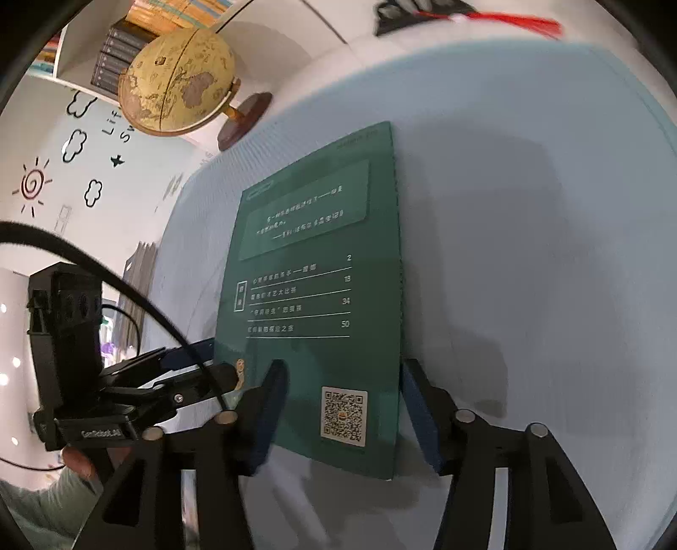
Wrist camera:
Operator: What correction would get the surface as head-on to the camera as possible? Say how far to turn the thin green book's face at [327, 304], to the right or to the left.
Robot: turn it 38° to the right
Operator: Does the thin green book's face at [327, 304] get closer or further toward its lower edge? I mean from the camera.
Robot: closer
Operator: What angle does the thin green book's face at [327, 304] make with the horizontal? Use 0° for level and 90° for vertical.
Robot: 4°
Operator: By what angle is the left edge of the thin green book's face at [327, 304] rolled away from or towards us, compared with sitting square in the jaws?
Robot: 33° away from us
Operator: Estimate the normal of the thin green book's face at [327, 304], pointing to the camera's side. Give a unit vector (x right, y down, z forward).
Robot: (-0.55, -0.35, -0.75)
